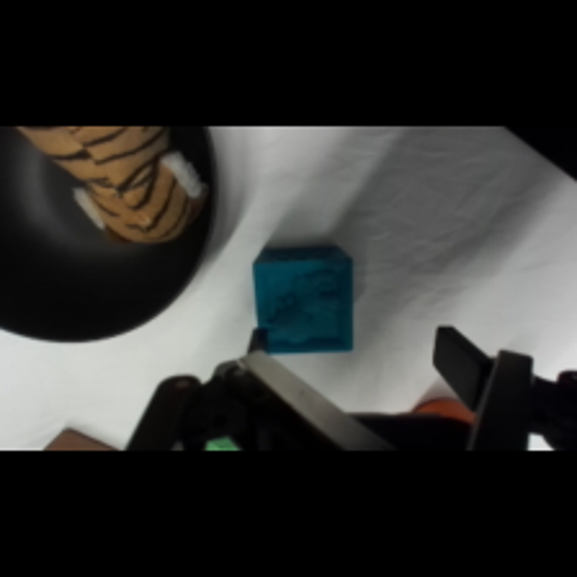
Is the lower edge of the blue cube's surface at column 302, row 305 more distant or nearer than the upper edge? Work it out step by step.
Normal (right, down, forward): [-0.02, 0.21, -0.98]
Result: More distant.

